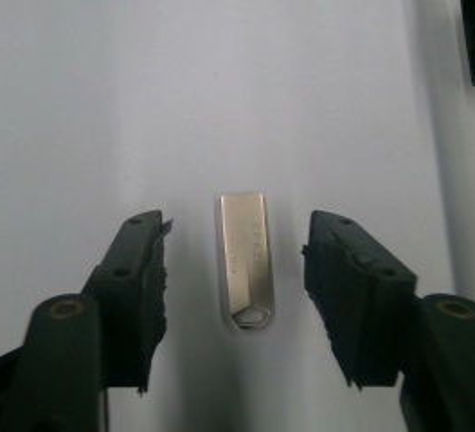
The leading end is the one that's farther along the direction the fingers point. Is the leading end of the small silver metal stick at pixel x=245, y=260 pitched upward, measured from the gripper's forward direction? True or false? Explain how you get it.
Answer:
Ends: upper x=239, y=194; lower x=251, y=328
Axis, lower to upper (right, down, forward): [-0.09, -0.99, 0.08]
Fingers: [-0.09, -0.31, 0.95]
Result: true
